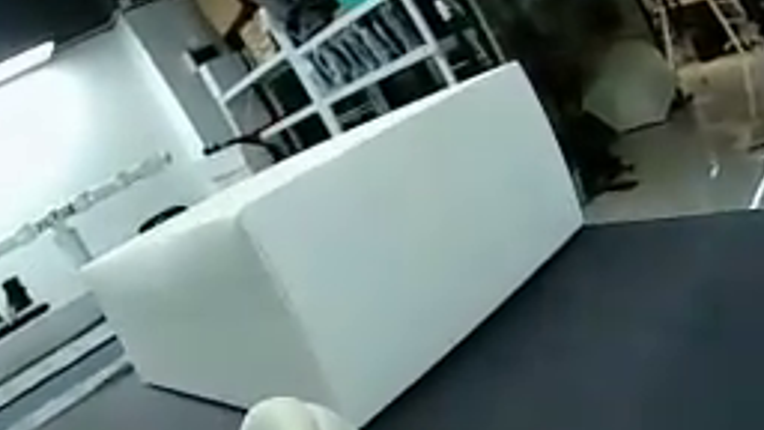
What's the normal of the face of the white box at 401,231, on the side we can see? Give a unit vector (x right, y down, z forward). [0.66, -0.10, -0.74]
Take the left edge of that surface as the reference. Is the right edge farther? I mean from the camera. yes
